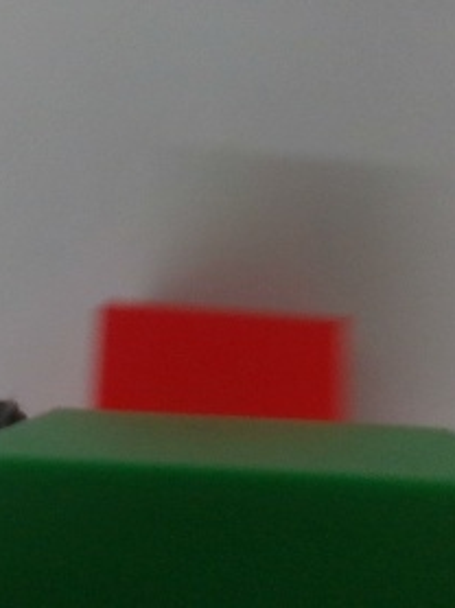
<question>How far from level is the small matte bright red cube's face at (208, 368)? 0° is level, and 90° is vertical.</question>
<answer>14°</answer>
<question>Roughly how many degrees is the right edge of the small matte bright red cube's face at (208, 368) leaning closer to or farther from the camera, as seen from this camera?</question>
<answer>farther by 5°</answer>
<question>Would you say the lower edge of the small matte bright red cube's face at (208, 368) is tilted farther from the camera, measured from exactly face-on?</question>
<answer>nope</answer>
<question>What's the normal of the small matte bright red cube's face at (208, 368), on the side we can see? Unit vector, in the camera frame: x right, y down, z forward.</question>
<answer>x=0.11, y=-0.33, z=-0.94</answer>
